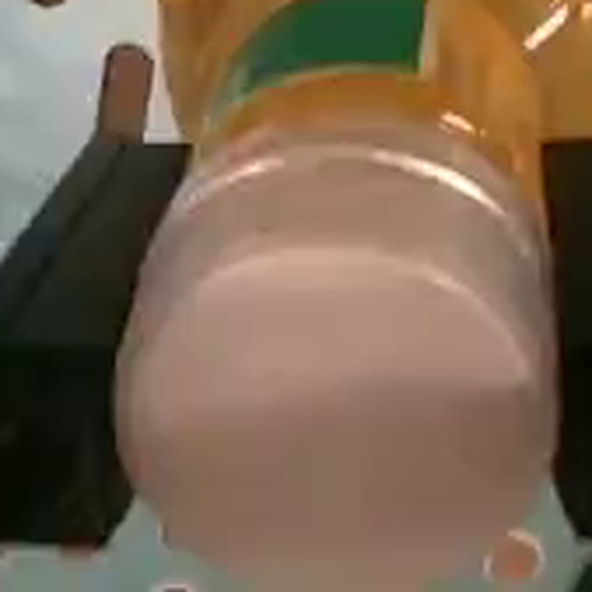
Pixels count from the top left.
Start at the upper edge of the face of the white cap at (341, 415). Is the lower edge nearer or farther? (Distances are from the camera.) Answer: Farther
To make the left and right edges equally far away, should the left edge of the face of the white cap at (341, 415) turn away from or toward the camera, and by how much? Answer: Turn it toward the camera by 7 deg
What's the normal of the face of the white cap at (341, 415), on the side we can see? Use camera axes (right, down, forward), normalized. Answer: x=-0.13, y=0.58, z=-0.81
